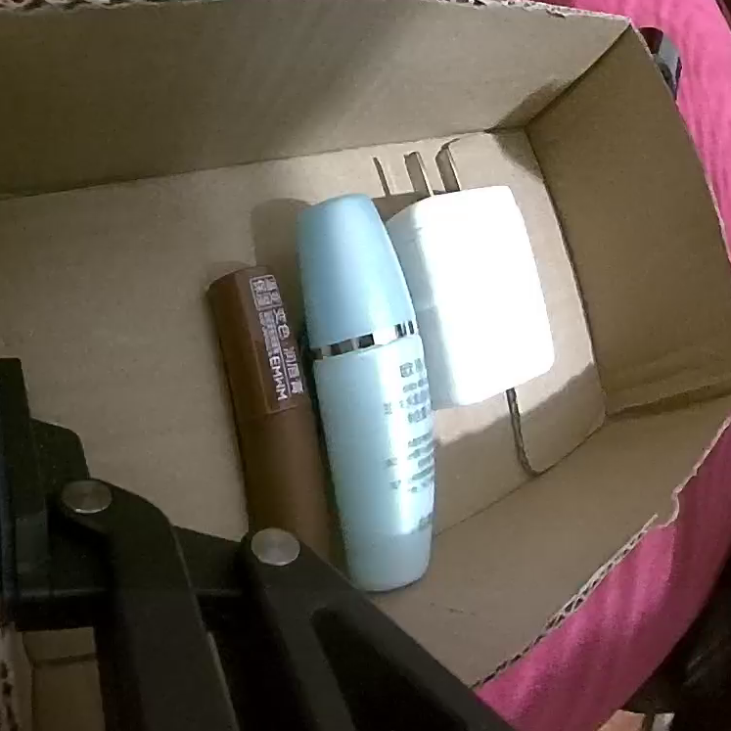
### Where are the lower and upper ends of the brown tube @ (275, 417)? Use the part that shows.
(301, 566) and (239, 270)

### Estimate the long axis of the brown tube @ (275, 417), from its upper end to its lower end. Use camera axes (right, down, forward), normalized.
(0.27, 0.96, 0.04)

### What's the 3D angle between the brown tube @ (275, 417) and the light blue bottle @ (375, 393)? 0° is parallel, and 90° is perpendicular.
5 deg.

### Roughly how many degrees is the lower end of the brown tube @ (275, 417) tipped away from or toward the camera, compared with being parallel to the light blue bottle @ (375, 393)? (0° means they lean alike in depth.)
1 deg away.

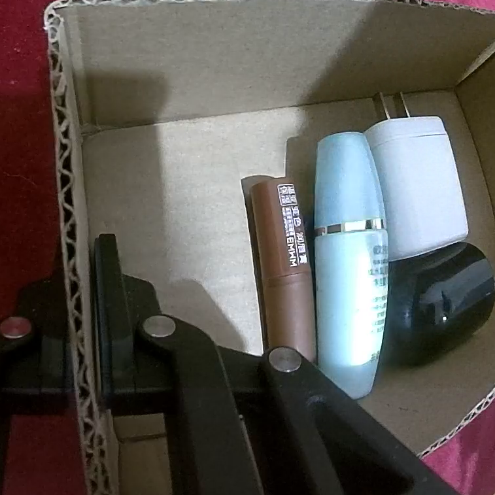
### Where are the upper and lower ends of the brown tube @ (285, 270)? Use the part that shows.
(272, 176) and (292, 364)

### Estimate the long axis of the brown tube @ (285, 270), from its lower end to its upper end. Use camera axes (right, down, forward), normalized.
(-0.14, -0.99, 0.05)

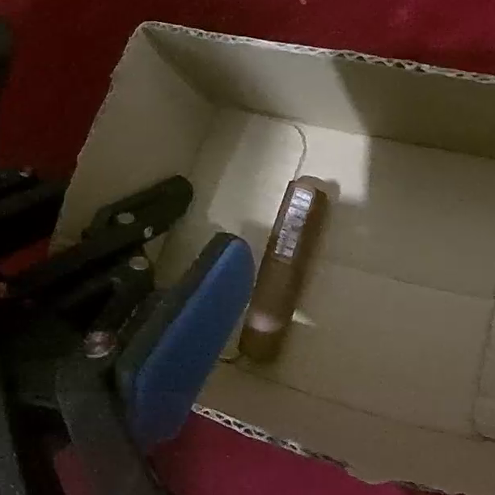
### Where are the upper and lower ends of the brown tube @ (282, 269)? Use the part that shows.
(312, 178) and (256, 361)

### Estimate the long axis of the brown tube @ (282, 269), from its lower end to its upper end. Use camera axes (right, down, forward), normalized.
(0.33, -0.94, -0.05)

